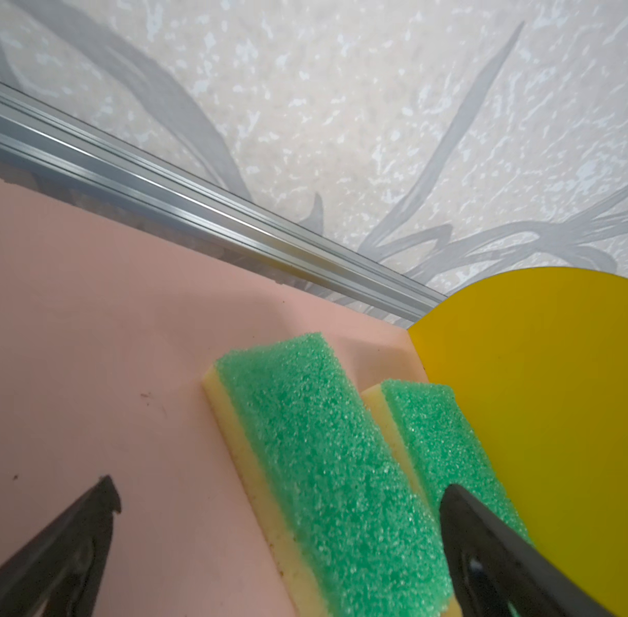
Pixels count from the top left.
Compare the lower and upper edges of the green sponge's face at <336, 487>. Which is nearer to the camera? Lower
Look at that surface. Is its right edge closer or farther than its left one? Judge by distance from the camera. Farther
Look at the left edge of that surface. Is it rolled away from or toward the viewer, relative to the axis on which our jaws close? Toward
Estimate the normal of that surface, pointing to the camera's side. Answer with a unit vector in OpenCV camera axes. x=0.59, y=-0.59, z=-0.56
